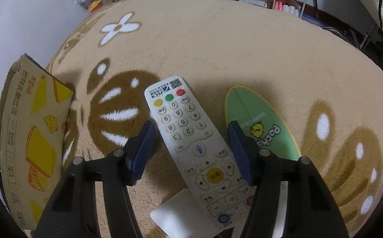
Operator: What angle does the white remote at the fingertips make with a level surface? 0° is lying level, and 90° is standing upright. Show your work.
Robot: Ends: upper (x=160, y=80); lower (x=243, y=220)
Axis, lower to upper (right, down, forward): (-0.47, -0.81, 0.36)
Up: (-0.15, -0.28, -0.95)
Result: 2°
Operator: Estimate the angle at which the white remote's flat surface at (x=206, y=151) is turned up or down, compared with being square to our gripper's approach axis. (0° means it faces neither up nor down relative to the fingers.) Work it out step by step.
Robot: Normal (right, down, forward): (-0.29, -0.24, -0.93)
Fingers: (-0.01, -0.46, 0.89)
Result: 42° up
